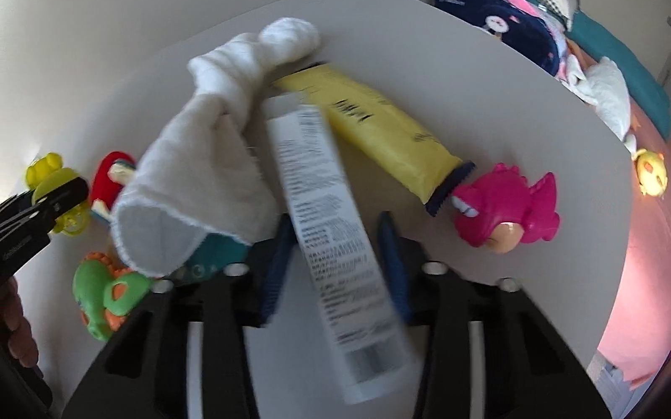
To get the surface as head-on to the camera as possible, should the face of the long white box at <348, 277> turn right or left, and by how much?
0°
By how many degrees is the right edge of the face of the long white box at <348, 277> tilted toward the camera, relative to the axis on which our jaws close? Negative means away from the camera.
3
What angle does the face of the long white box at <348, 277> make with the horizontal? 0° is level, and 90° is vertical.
3°
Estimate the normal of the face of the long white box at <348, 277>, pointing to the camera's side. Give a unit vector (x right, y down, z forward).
(-0.05, -0.37, -0.93)
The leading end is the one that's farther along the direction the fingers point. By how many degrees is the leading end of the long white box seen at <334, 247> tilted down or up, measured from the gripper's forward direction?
up by 42°
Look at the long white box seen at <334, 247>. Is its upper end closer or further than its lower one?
further
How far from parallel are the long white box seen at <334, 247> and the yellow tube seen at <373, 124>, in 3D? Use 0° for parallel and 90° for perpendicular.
21°
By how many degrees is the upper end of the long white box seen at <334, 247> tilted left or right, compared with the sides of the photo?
left by 19°
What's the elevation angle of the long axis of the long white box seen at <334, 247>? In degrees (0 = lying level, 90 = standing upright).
2°
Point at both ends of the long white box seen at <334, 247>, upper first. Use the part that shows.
<287, 93> and <388, 394>
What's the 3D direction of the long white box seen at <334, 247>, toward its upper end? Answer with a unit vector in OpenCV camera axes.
(-0.30, -0.89, 0.35)
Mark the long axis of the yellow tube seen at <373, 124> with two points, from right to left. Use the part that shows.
<454, 192> and <289, 61>
